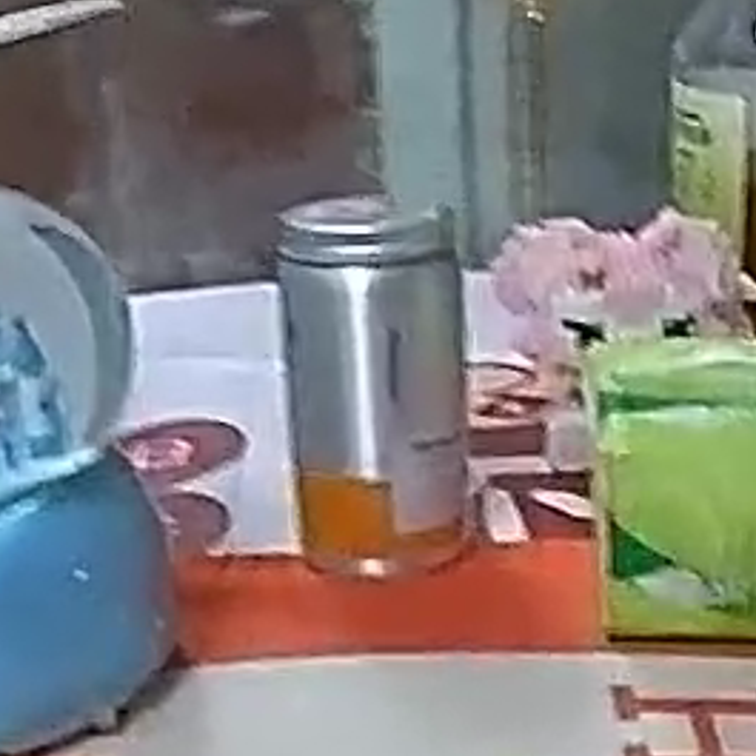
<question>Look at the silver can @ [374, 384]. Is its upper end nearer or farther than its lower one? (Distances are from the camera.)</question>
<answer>nearer</answer>
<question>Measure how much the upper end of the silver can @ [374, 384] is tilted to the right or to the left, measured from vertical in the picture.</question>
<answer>4 deg to the left</answer>
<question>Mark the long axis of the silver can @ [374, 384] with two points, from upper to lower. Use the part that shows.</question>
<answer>[361, 195] and [387, 575]</answer>
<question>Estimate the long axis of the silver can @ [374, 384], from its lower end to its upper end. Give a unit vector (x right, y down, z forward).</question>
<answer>x=-0.07, y=-0.97, z=-0.23</answer>
